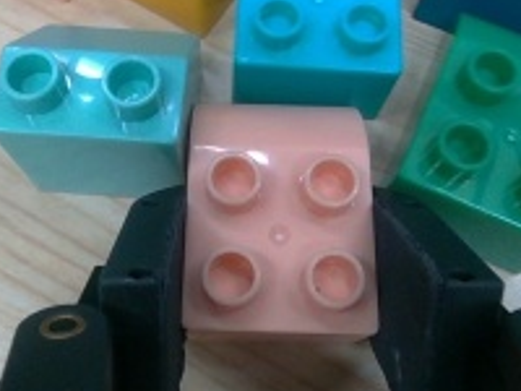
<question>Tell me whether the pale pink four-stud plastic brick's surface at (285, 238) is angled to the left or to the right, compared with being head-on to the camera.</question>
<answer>right</answer>
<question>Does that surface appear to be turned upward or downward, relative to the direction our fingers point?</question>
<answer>up</answer>
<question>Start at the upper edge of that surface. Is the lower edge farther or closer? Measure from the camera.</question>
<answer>closer</answer>
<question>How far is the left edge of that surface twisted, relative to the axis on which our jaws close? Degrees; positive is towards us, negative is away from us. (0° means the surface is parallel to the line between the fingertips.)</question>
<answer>3</answer>
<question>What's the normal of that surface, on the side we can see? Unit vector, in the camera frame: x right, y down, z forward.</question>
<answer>(0.13, -0.29, -0.95)</answer>
